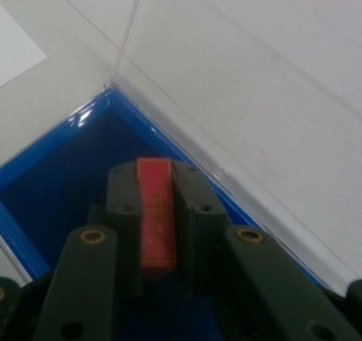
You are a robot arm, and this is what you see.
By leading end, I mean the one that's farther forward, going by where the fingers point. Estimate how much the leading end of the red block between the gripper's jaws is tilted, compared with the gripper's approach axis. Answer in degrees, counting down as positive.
-42

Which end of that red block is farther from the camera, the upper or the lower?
The upper end

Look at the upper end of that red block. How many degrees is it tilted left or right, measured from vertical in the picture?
Left by 2 degrees

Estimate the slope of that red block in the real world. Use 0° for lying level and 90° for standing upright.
9 degrees

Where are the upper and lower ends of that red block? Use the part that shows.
154,158 and 159,279

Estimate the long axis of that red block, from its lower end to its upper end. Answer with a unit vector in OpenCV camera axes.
[-0.08, -0.87, 0.49]

